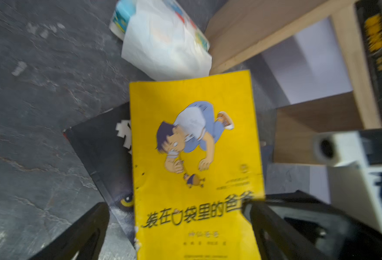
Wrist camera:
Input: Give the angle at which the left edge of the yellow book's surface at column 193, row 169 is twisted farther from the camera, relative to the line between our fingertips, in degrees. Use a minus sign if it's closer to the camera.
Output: 6
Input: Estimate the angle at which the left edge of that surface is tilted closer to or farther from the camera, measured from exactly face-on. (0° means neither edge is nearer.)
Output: 2 degrees closer to the camera
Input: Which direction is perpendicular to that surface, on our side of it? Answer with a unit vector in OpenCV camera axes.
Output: x=0.01, y=-0.08, z=-1.00
